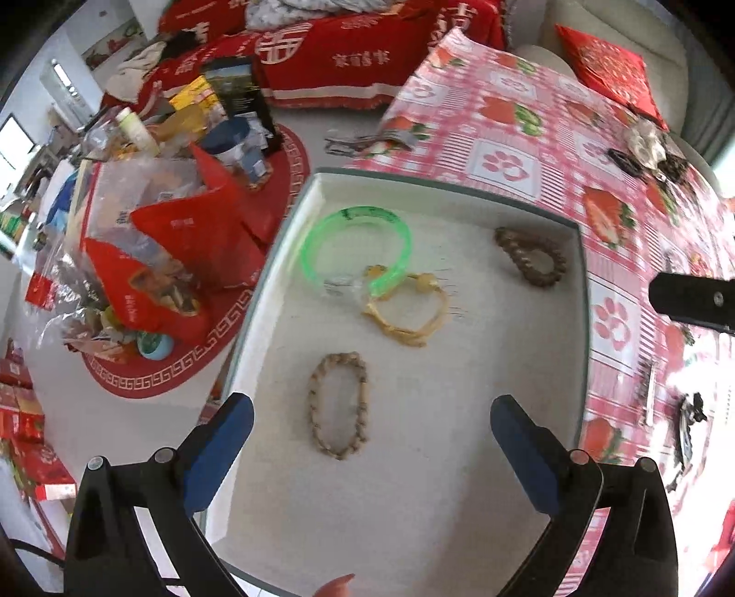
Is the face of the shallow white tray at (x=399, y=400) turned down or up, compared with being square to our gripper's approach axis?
Up.

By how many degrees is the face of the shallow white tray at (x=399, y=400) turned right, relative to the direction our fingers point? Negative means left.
-6

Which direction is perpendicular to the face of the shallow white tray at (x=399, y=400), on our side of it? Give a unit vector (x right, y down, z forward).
(-0.08, -0.35, -0.93)

